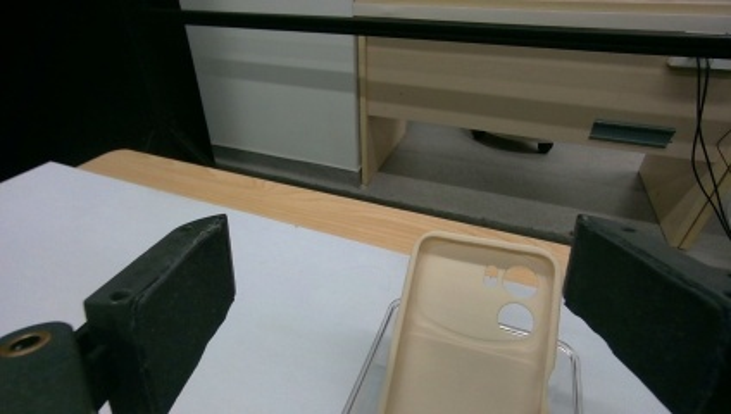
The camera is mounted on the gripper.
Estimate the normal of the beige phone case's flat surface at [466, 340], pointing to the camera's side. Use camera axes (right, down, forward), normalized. (-0.16, -0.41, -0.90)
